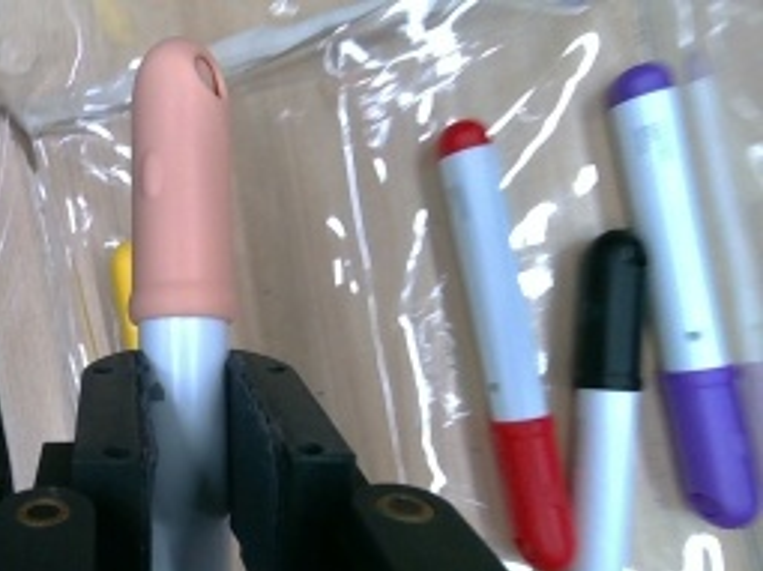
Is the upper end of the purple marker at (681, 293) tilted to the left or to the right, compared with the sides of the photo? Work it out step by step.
Ends: upper (634, 67); lower (732, 527)
Result: left
